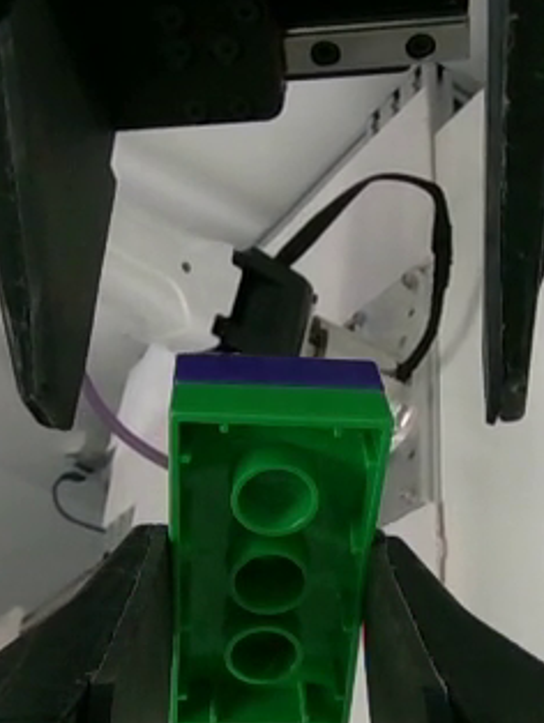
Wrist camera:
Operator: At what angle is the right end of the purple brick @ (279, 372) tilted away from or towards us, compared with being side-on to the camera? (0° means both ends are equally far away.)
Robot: Away by 2 deg
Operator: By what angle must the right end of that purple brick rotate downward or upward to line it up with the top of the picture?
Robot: Turn it up by 1 deg
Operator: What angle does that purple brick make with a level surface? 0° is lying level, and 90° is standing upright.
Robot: 59 deg
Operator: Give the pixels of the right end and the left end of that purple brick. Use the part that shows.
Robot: (381, 374) and (176, 369)
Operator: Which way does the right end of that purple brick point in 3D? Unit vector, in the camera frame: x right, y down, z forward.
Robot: (1.00, 0.02, 0.03)
